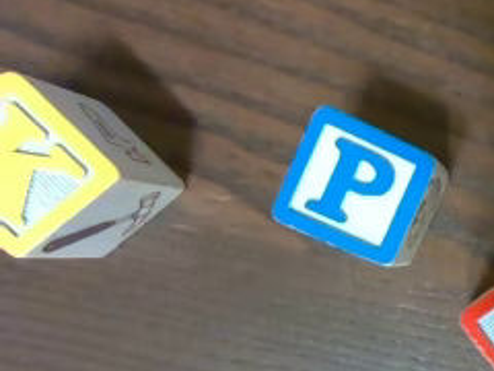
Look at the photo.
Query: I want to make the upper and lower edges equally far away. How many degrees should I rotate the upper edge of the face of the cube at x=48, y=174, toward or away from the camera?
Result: Turn it toward the camera by 5°.
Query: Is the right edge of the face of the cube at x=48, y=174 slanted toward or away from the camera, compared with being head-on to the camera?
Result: Toward the camera.
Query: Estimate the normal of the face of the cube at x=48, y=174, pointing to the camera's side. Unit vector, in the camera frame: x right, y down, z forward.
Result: (-0.34, -0.09, -0.94)
